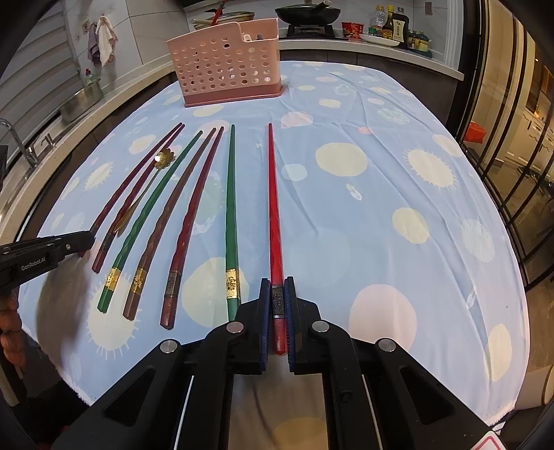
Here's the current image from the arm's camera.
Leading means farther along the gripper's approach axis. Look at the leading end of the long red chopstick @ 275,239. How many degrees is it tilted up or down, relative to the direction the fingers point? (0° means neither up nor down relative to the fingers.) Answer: 38 deg up
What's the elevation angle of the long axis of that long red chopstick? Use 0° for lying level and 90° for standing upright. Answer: 2 deg
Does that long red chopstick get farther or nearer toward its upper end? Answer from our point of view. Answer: farther
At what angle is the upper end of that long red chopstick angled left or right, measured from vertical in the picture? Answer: 3 deg left
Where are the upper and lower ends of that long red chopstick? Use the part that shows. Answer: 270,123 and 280,354
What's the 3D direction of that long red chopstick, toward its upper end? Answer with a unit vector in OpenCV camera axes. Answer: [-0.04, -0.78, 0.63]
